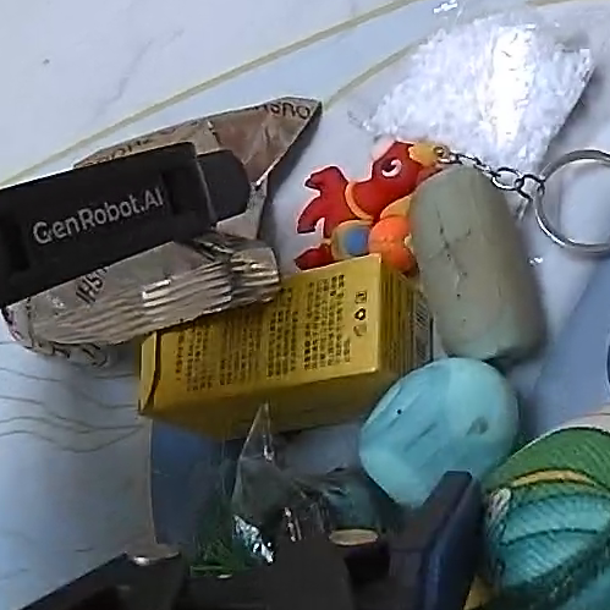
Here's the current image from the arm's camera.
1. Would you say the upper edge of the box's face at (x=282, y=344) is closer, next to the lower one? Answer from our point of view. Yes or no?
no
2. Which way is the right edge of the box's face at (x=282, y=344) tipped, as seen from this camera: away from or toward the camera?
toward
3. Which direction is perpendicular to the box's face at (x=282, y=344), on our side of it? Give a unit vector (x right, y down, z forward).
[-0.52, -0.38, -0.76]
